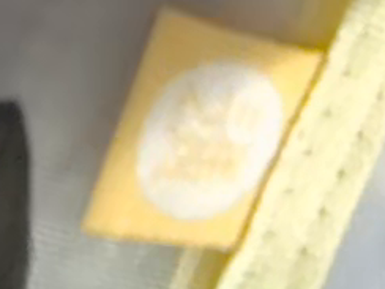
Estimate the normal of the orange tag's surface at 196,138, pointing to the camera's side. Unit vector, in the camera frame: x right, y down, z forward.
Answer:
(0.38, 0.59, -0.72)
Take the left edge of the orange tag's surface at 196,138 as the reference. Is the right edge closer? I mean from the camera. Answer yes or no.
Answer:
no
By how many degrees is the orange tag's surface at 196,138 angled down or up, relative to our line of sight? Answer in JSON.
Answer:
{"direction": "down", "degrees": 39}
